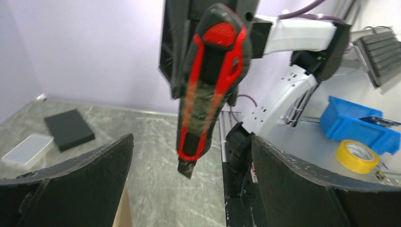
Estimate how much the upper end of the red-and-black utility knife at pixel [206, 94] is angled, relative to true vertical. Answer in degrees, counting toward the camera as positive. 7
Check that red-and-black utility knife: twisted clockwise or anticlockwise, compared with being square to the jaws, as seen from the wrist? clockwise
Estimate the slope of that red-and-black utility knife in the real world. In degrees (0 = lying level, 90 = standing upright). 81 degrees
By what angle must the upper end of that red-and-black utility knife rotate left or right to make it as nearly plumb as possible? turn it left by 6 degrees
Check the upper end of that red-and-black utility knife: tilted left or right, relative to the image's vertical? right
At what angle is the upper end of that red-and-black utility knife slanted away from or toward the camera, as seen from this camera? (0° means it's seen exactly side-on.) toward by 44 degrees
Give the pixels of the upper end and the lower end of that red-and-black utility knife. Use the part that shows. [233, 7] and [181, 176]
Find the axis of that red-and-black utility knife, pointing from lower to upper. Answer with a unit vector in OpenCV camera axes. [0.21, -0.71, -0.67]
